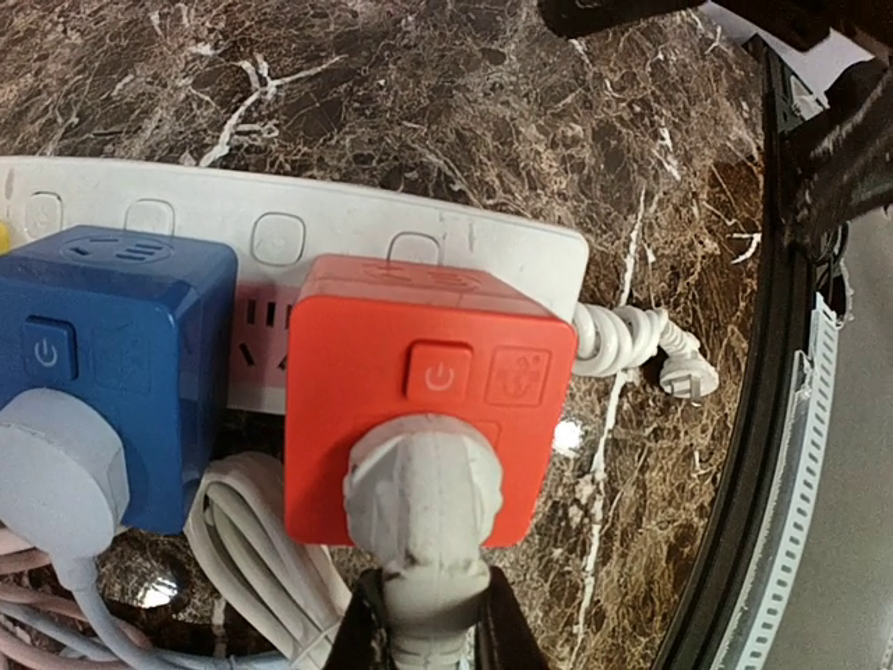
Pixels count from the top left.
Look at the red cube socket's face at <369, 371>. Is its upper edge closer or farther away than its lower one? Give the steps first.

Normal (right, down, forward): [0.20, 0.28, -0.94]
Result: closer

